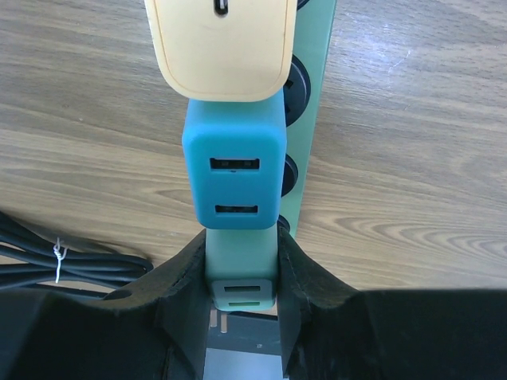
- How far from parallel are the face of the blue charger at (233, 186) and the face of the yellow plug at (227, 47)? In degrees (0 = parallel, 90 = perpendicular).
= 1 deg
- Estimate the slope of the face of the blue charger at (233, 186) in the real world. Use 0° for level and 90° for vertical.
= 3 deg
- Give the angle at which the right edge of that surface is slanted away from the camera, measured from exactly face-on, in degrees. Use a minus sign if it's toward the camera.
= -3
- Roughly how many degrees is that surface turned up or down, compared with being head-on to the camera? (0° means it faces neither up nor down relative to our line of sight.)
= Down by 46 deg
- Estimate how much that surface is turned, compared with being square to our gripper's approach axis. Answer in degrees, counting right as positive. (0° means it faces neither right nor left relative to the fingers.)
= 0
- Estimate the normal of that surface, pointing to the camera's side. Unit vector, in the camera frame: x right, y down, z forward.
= (0.00, 0.73, -0.69)
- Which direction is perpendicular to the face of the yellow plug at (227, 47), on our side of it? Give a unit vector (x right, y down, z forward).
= (0.01, 0.72, -0.69)
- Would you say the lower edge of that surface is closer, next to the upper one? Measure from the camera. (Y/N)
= N
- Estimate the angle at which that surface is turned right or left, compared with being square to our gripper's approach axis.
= Right by 1 deg
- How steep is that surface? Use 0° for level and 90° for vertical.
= 3 deg
